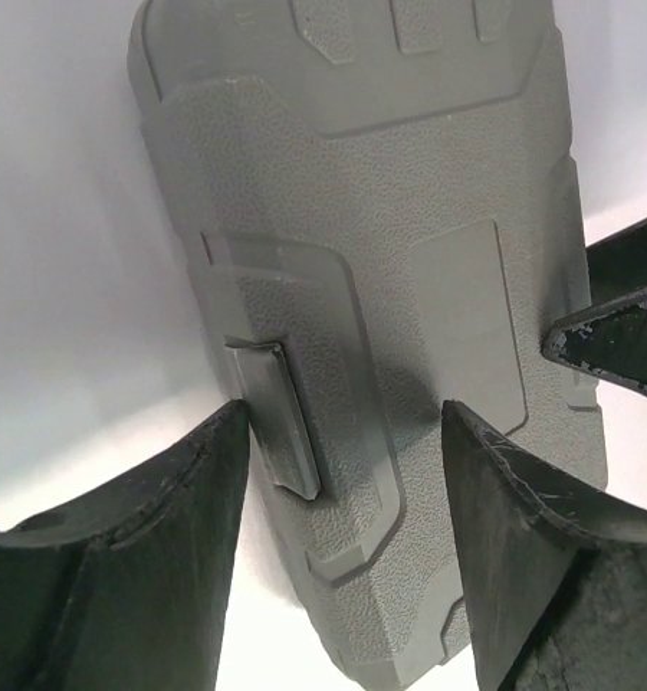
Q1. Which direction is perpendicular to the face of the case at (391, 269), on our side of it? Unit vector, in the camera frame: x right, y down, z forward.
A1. [0.49, 0.14, -0.86]

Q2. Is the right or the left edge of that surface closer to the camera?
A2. the left edge

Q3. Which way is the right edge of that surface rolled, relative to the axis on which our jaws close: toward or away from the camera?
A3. away from the camera

